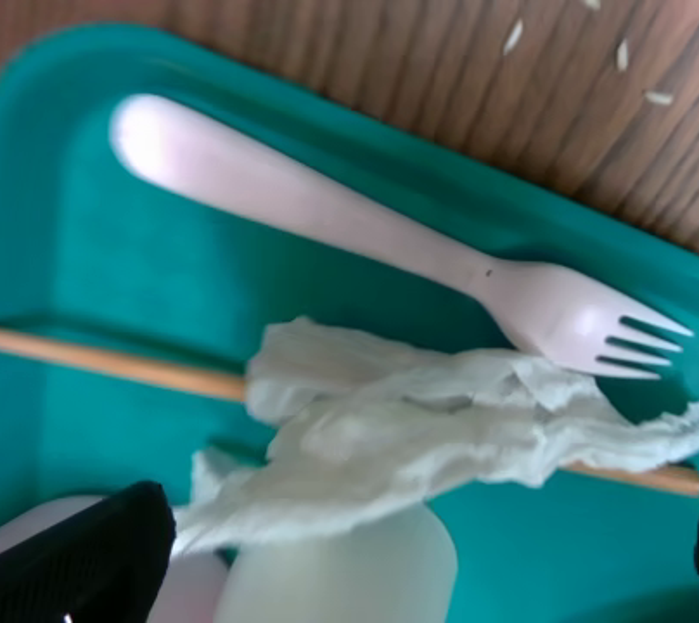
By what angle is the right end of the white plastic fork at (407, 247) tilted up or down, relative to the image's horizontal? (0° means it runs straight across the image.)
24 deg down
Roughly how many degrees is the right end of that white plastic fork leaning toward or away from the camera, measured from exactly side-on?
6 deg toward the camera
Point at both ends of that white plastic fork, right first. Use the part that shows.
(676, 365) and (112, 117)
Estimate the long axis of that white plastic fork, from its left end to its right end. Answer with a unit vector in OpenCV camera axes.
x=0.91, y=0.40, z=-0.12
